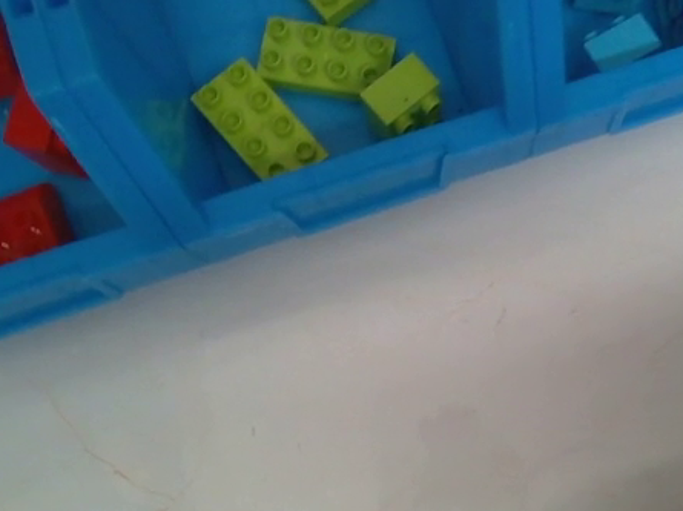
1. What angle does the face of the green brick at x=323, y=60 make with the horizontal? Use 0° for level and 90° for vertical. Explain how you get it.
Normal (right, down, forward): (-0.17, -0.24, -0.96)
Up: (-0.17, -0.27, -0.95)
Result: 2 degrees
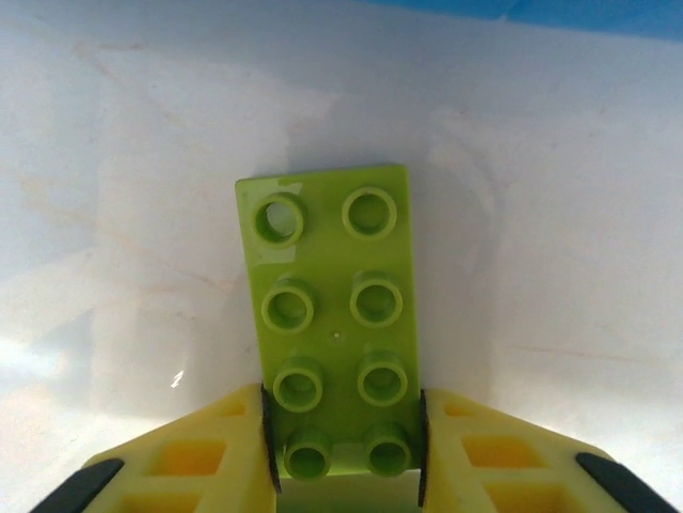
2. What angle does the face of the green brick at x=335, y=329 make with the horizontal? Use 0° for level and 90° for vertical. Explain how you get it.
Normal (right, down, forward): (-0.05, 0.22, -0.97)
Up: (-0.03, 0.23, -0.97)
Result: 1 degree
